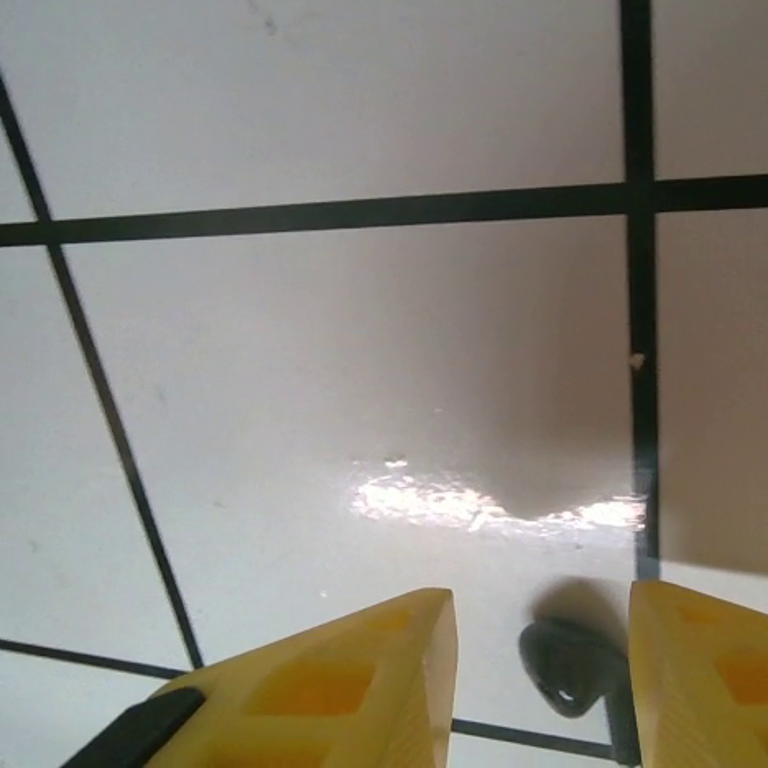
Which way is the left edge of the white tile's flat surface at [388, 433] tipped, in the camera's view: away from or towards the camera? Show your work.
Normal (right, down, forward): (-0.44, 0.37, -0.81)
Result: away

